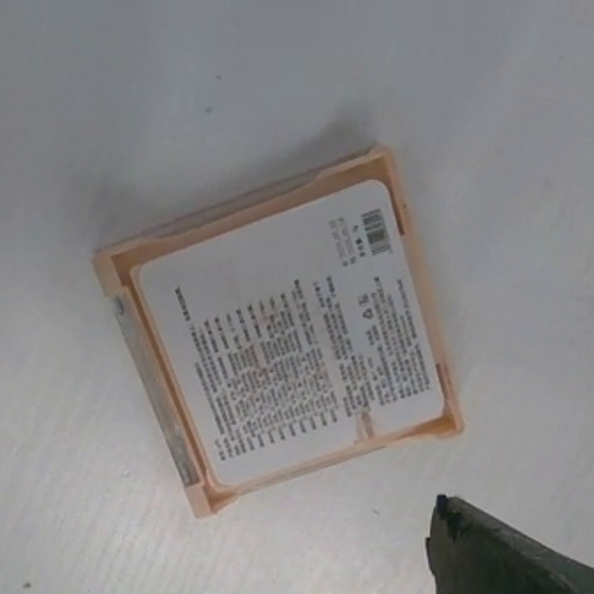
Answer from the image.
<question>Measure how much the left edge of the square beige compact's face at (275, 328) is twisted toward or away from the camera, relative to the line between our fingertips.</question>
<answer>1 deg toward</answer>
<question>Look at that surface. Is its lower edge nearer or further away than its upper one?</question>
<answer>further away</answer>
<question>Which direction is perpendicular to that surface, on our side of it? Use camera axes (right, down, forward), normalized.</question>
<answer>(0.12, 0.17, -0.98)</answer>
